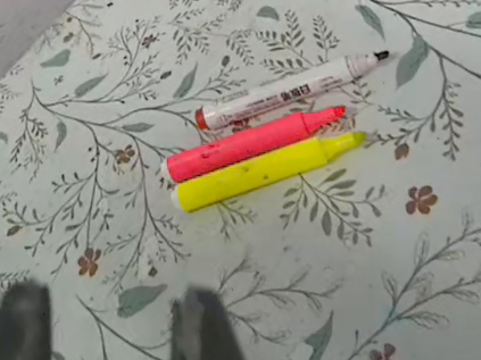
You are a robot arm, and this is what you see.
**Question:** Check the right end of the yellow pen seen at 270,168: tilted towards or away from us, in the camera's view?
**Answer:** towards

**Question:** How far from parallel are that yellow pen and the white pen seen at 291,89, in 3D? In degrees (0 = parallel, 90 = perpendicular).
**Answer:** 1 deg

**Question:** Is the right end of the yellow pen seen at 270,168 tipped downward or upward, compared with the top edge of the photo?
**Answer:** up

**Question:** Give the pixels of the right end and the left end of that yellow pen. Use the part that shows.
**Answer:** 366,135 and 176,200

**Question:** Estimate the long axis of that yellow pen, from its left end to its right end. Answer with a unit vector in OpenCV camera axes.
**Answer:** [0.92, -0.31, -0.24]

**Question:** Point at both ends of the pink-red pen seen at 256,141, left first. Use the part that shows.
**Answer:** 167,172 and 346,110

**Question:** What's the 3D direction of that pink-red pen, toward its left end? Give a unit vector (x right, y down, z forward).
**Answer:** [-0.93, 0.30, 0.23]

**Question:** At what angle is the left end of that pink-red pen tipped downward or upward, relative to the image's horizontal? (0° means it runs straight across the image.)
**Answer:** down by 19 deg

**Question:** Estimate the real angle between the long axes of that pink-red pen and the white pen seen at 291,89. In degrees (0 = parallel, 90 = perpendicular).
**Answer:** 2 deg

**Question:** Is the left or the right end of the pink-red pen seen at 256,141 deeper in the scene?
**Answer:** left

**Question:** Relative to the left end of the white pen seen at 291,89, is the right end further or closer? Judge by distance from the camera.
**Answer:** closer

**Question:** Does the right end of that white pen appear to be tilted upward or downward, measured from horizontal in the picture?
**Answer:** up

